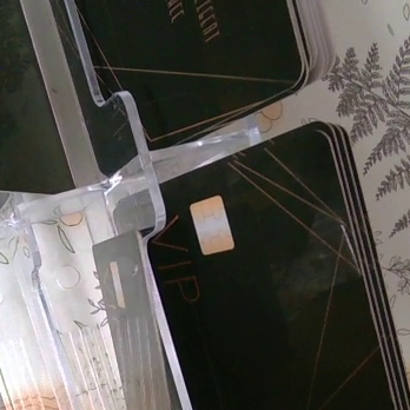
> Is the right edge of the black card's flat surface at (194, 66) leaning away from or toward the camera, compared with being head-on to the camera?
toward the camera
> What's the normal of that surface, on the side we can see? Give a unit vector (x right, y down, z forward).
(-0.57, 0.16, -0.81)
